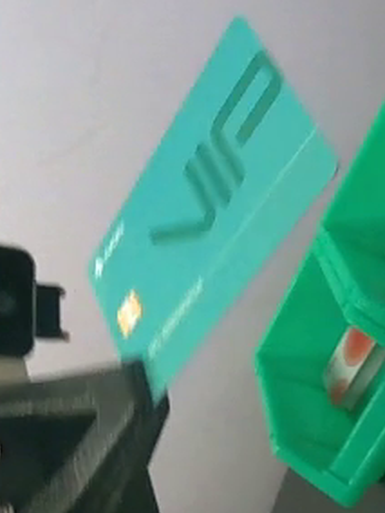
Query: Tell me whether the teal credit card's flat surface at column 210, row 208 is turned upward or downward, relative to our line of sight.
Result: Up
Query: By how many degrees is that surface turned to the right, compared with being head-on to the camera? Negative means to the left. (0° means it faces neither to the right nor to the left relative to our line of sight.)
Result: -50
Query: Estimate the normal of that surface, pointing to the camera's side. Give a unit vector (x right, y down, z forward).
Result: (-0.77, -0.13, -0.63)
